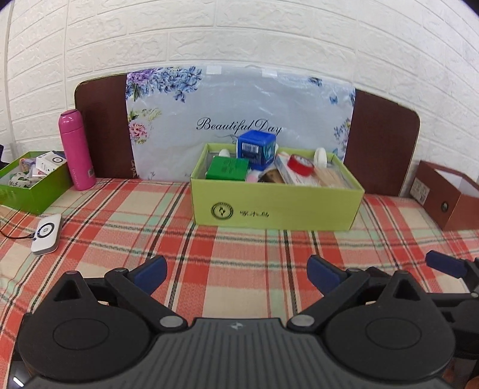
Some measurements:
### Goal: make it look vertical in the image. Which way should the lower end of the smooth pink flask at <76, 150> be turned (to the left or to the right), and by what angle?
turn it left by 13°

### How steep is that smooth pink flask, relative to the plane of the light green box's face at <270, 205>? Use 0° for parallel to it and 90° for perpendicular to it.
0°

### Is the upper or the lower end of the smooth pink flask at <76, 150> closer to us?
upper

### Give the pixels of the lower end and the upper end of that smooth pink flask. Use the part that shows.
<87, 189> and <68, 110>

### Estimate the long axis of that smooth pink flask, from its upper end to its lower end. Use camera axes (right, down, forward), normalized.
x=-0.07, y=0.83, z=0.56

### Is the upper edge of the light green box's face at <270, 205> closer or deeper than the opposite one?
closer

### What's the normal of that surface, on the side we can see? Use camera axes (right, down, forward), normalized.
x=-0.03, y=0.56, z=-0.83

